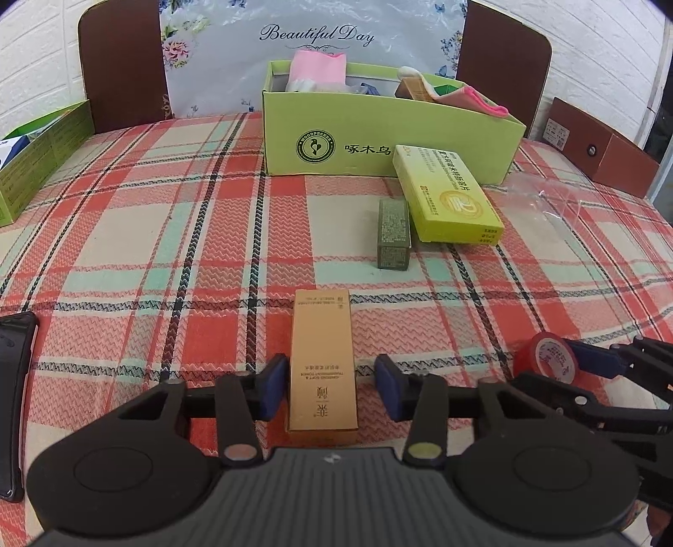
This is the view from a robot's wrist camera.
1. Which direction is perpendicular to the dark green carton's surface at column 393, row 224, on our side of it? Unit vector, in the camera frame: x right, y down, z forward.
x=-0.02, y=-0.65, z=-0.76
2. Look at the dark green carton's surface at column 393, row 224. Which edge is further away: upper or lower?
upper
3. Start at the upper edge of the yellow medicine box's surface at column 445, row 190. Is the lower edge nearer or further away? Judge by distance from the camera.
nearer
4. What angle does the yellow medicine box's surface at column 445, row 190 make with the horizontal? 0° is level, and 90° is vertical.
2 degrees
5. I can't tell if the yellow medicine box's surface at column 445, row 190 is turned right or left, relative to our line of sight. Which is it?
right
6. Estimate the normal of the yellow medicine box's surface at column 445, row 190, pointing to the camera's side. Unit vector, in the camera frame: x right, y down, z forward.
x=0.07, y=-0.65, z=-0.75
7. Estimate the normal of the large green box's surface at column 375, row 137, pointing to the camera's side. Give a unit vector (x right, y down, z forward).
x=0.14, y=0.76, z=-0.63
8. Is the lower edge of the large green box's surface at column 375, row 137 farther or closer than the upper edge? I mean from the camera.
farther
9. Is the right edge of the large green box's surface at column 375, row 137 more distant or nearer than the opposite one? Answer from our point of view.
more distant
